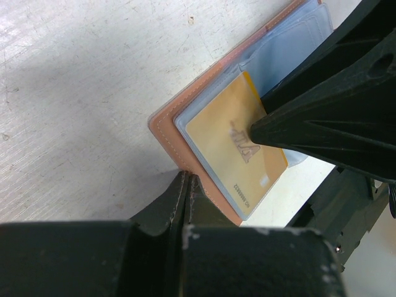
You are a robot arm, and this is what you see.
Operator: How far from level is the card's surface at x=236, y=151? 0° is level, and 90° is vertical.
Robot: 2°
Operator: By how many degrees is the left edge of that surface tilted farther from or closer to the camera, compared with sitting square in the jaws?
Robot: 32° closer
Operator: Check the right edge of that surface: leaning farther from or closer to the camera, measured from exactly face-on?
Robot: Farther
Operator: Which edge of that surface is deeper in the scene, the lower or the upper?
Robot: Lower
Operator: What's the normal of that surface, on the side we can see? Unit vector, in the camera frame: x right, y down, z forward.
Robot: [0.52, 0.19, -0.83]
